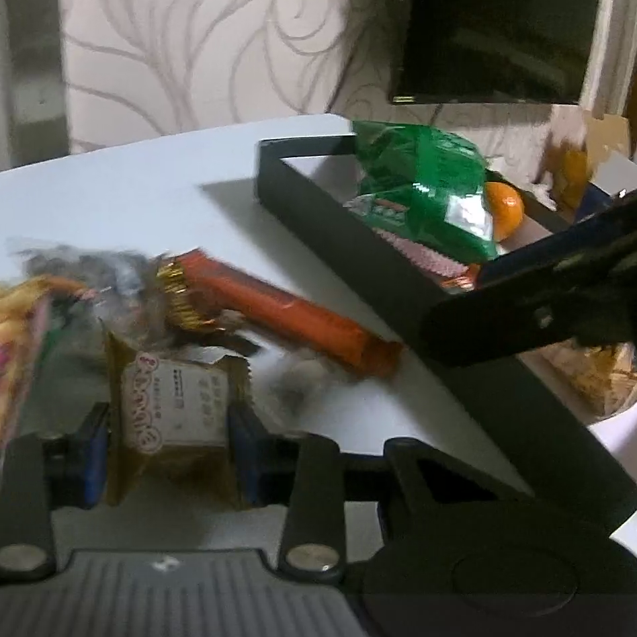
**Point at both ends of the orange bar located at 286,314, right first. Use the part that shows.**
395,368 and 176,260

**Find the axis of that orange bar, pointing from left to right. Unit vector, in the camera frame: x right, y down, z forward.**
(0.87, 0.42, -0.24)

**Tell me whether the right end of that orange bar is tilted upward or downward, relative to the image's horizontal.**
downward

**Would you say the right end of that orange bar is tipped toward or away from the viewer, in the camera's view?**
toward the viewer

